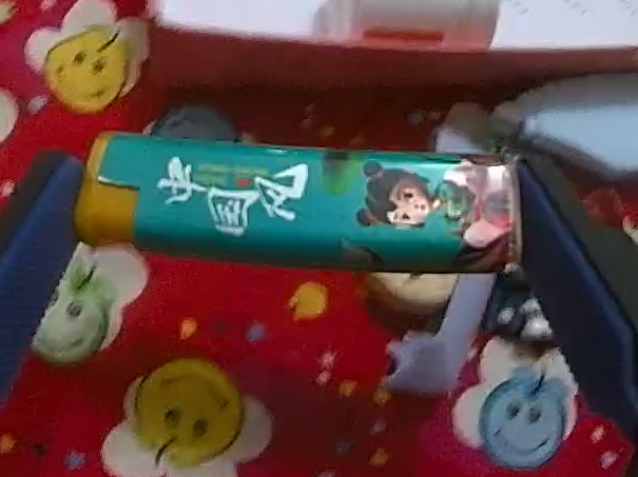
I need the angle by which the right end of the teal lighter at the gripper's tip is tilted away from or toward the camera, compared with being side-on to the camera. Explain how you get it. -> Ends: right (521, 213); left (78, 184)
Axis, left to right (right, down, forward): [1.00, 0.06, -0.03]
Result: 4 degrees toward the camera
